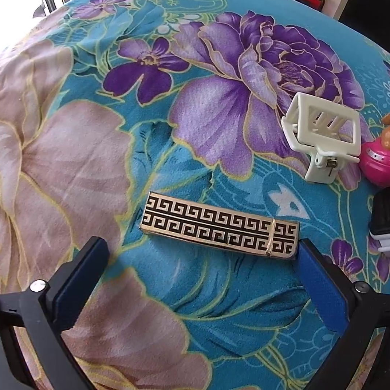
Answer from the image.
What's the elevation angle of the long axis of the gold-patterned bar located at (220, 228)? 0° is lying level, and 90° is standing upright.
2 degrees
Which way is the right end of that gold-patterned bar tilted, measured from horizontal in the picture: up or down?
down
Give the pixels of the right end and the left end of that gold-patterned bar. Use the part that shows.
(297, 243) and (144, 208)
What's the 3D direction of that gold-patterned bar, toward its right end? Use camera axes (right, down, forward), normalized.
[0.97, 0.24, -0.06]
